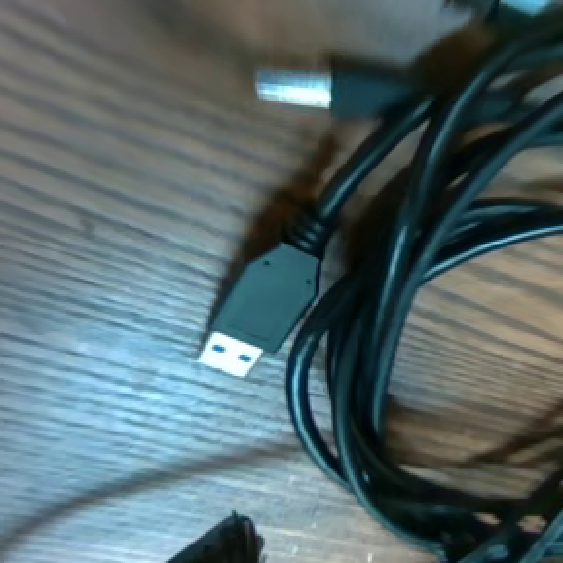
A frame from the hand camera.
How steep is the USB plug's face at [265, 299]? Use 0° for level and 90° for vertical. 4°
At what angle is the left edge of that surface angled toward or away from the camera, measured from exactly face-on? 7° away from the camera
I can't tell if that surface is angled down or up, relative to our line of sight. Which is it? down
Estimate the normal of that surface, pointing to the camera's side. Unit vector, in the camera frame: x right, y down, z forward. x=-0.09, y=0.41, z=-0.91
